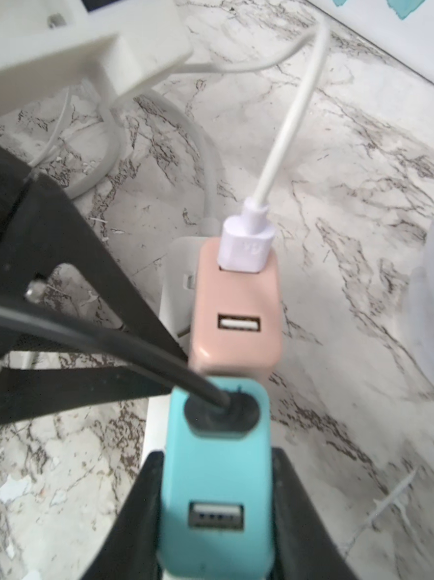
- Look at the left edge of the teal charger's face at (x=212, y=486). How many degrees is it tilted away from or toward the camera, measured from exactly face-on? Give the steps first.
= Normal (right, down, forward): (0.05, -0.38, -0.92)
Result: toward the camera by 2 deg
